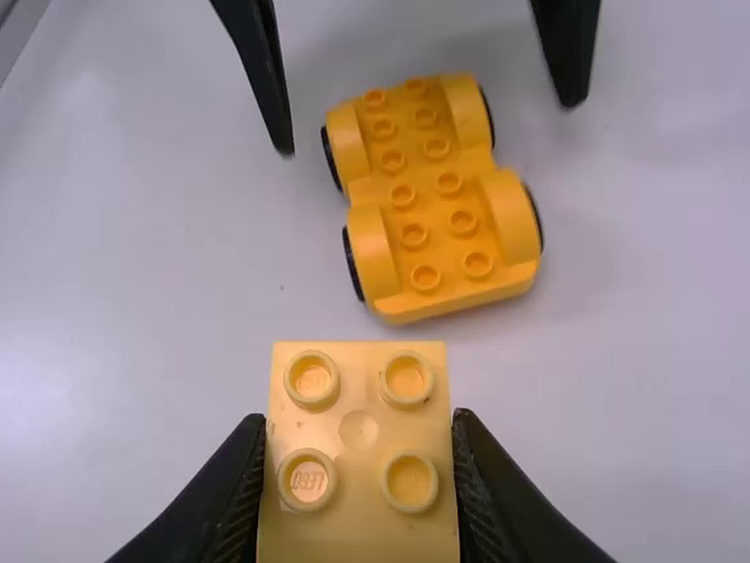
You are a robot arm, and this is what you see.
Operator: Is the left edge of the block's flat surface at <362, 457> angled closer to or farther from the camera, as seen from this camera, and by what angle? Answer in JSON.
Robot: {"direction": "farther", "degrees": 3}
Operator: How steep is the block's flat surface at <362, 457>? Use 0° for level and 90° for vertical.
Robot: 8°
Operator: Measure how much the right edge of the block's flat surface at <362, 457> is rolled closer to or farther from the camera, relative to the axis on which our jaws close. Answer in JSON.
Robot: {"direction": "closer", "degrees": 3}
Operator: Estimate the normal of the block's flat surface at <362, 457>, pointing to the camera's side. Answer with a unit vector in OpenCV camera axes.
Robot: [-0.04, -0.43, -0.90]
